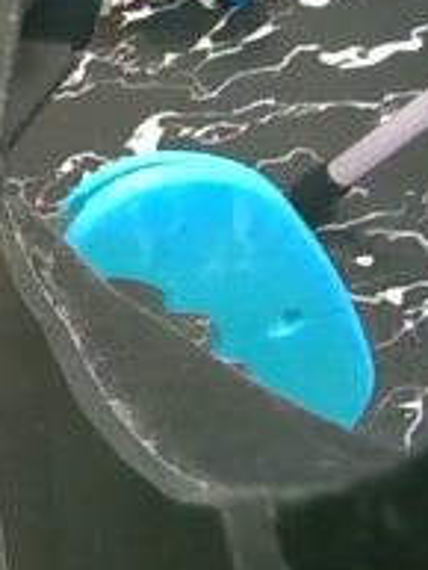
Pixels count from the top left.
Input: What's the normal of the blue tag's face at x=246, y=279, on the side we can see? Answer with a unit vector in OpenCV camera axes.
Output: x=0.24, y=0.43, z=-0.87
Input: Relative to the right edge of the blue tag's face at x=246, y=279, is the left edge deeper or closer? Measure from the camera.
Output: Closer.
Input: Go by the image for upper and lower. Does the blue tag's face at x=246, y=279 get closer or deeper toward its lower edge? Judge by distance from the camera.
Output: Deeper.
